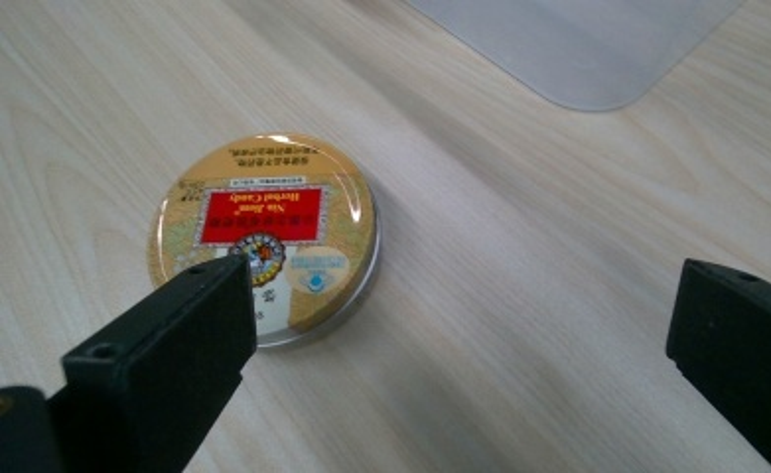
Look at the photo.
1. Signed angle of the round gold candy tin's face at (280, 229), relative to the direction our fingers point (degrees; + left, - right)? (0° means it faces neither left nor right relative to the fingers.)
4
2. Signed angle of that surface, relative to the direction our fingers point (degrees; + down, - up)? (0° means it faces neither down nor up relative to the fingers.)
-43
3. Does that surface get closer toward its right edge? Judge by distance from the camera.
Yes.
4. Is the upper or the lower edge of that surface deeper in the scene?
Upper.
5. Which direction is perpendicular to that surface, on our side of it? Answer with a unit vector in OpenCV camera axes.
(-0.11, -0.42, -0.90)
